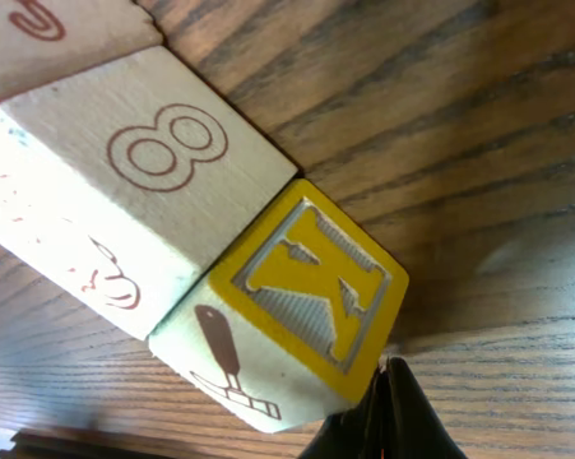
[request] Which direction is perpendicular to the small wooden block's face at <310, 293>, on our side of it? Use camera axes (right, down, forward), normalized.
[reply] [0.48, -0.38, -0.79]
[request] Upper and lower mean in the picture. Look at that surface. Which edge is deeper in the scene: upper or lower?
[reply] Upper.
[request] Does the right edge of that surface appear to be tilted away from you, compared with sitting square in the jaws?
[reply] Yes.
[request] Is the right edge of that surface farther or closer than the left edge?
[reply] Farther.
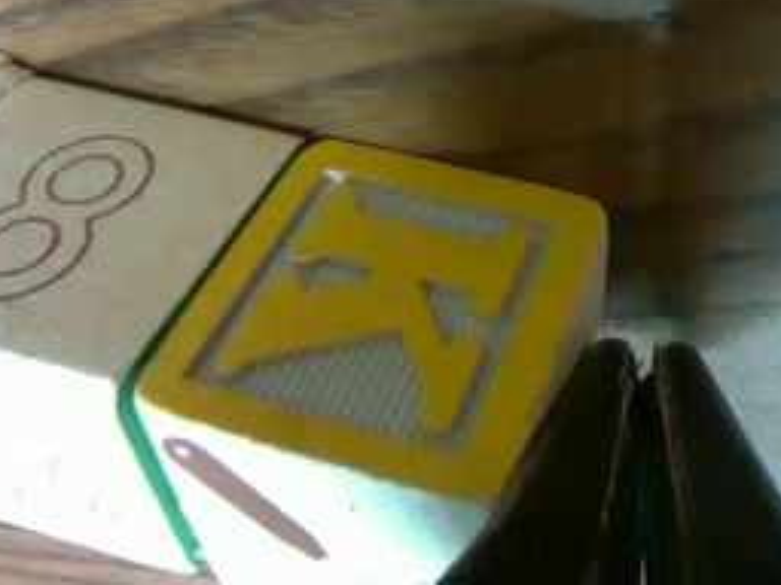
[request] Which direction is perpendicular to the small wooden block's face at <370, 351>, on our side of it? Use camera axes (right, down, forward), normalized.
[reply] [-0.13, -0.56, -0.82]
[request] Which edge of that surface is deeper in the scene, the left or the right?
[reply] Left.
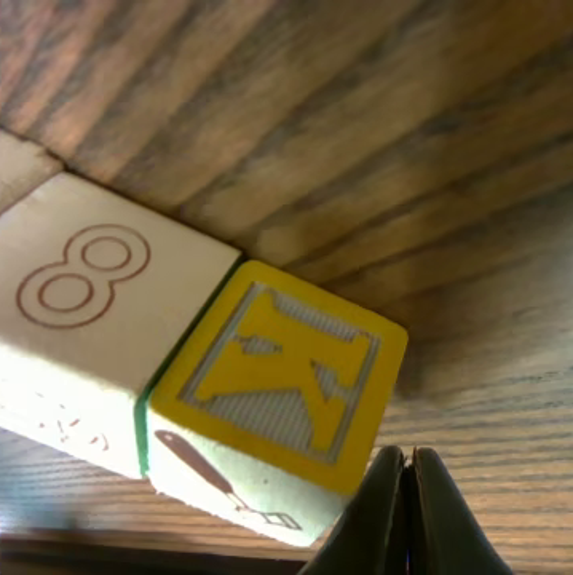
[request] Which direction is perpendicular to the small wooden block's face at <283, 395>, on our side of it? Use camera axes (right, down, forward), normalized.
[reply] [0.08, -0.54, -0.84]
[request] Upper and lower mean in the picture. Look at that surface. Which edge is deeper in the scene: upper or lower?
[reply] Upper.
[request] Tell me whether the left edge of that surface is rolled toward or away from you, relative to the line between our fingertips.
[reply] Toward.
